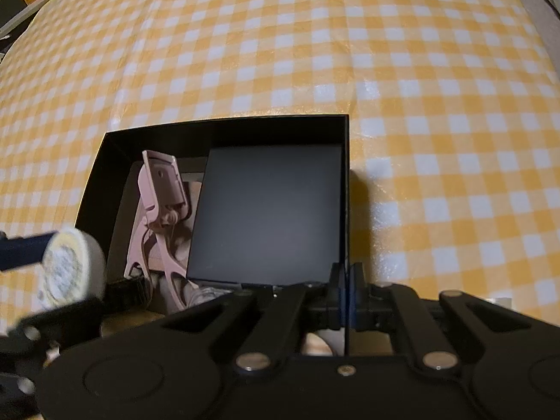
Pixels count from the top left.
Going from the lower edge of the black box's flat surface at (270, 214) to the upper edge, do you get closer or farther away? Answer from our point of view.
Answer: Farther away
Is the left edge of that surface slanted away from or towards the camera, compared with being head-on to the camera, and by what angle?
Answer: 15 degrees away
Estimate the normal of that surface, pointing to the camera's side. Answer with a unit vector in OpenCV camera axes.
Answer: x=-0.22, y=-0.35, z=-0.91
